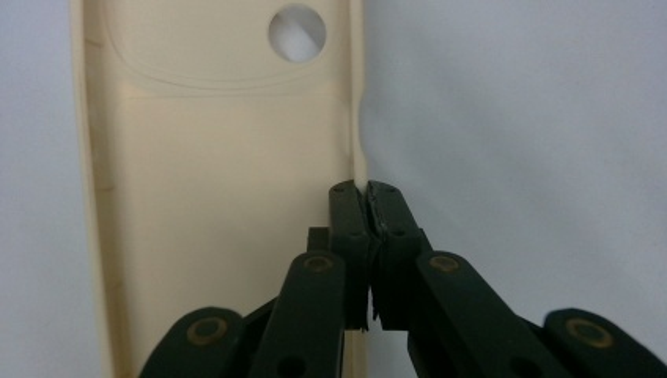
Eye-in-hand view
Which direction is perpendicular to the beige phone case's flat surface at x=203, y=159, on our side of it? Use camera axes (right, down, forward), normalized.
x=0.07, y=0.09, z=-0.99
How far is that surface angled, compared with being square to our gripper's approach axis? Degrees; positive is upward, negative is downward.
13
